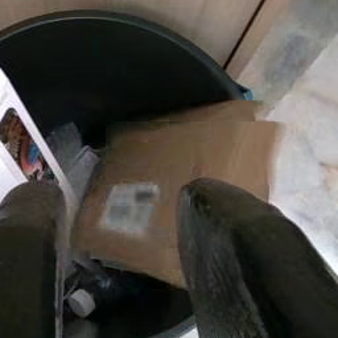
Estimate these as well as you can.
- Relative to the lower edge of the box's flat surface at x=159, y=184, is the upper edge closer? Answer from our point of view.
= No
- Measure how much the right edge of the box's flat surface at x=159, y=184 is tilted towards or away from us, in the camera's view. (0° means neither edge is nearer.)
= Towards by 53 degrees
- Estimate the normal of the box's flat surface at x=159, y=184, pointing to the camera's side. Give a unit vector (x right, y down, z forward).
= [-0.76, -0.28, -0.59]
